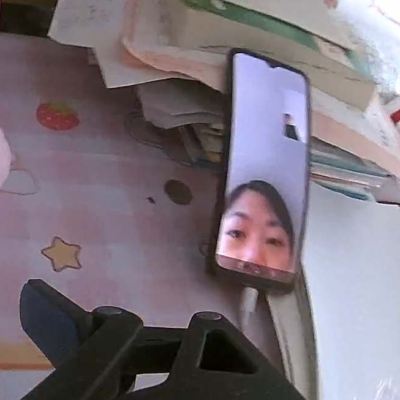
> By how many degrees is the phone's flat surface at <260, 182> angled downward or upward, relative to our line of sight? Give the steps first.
Normal (right, down, forward): x=0.38, y=-0.16, z=-0.91
Result: upward by 13°
